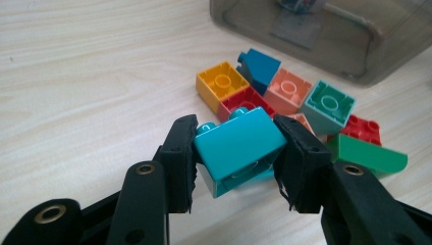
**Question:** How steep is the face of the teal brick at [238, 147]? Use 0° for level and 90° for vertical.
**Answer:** 9°

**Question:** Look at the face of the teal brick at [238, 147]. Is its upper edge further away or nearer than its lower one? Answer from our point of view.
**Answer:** further away

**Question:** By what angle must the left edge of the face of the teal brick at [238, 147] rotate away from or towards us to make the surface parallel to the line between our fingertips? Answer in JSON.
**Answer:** {"turn": "towards", "degrees": 1}

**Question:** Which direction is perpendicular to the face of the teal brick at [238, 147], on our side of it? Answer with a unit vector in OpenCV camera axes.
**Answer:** (-0.02, -0.44, -0.90)

